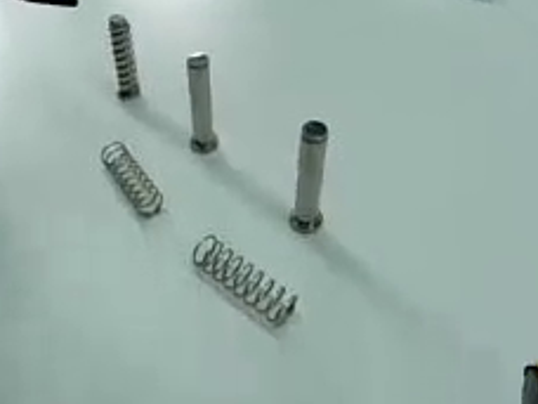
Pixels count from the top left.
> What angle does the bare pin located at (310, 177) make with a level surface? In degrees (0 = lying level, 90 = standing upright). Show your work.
Ends: lower (304, 233); upper (315, 121)
Axis, upper to lower (right, down, forward): (-0.02, 0.68, 0.74)
Up: (0.03, -0.70, -0.71)
Result: 88 degrees
